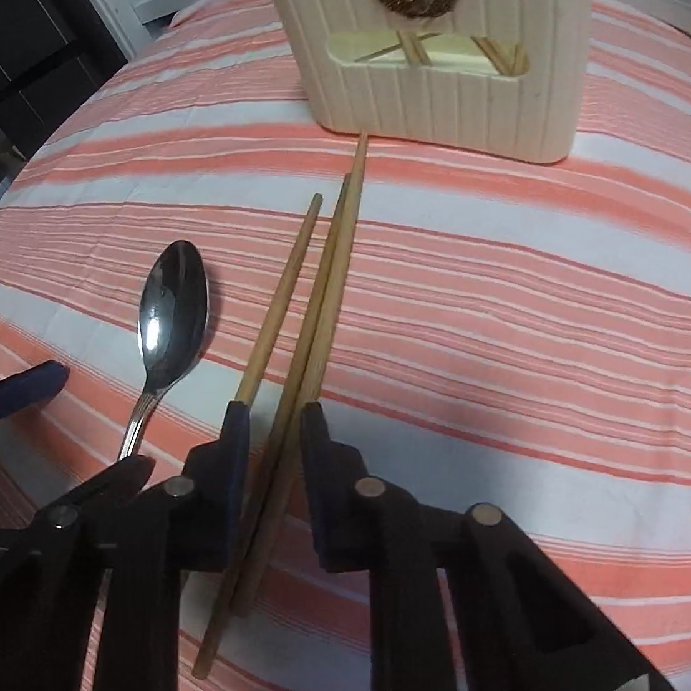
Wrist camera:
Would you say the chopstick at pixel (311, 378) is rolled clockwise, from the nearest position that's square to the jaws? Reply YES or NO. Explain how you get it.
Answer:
Ends: upper (367, 134); lower (240, 615)
Axis, lower to upper (right, down, forward): [0.20, -0.91, 0.37]
Fingers: [-0.18, -0.34, 0.92]
Result: YES
